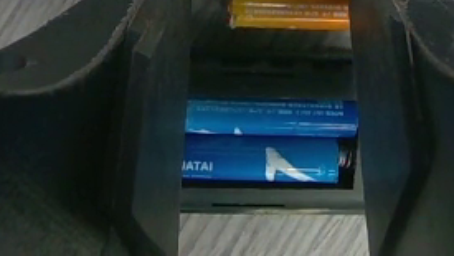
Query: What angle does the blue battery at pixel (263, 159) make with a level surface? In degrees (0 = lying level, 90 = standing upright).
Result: 0 degrees
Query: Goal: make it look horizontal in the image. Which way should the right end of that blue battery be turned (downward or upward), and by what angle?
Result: turn it 1 degree upward
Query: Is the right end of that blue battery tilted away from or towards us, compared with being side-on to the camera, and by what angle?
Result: 7 degrees away from us
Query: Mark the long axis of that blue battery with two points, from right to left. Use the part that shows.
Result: (342, 160) and (182, 158)
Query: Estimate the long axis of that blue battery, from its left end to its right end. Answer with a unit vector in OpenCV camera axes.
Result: [1.00, 0.04, 0.07]
